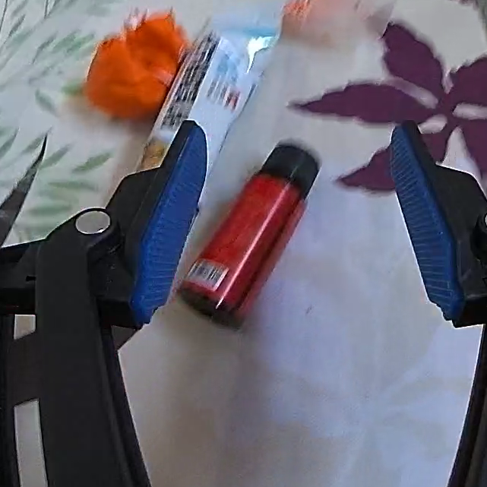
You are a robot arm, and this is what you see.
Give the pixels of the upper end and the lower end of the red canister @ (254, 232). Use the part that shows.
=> (301, 146) and (204, 315)
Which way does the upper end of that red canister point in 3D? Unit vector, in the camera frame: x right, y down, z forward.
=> (0.46, -0.81, 0.38)
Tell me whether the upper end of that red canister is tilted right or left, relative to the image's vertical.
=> Right.
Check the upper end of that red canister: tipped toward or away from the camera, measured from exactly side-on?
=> Away.
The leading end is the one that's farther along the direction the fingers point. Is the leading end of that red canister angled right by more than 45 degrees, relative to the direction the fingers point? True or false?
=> False.
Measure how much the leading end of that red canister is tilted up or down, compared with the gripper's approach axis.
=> 20 degrees up.
